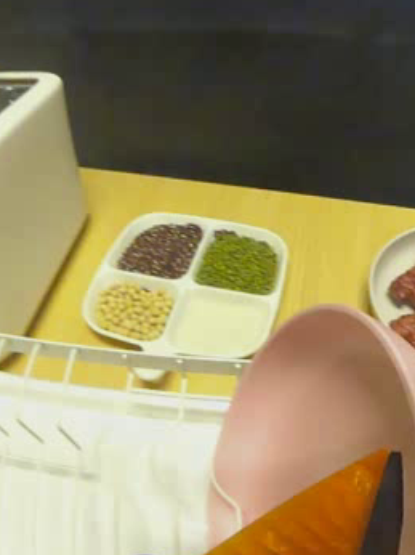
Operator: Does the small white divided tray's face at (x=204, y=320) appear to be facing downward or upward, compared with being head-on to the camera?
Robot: upward
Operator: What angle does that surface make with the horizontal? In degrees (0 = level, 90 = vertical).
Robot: 2 degrees
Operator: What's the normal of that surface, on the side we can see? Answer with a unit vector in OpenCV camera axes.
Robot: x=-0.08, y=-0.70, z=-0.70
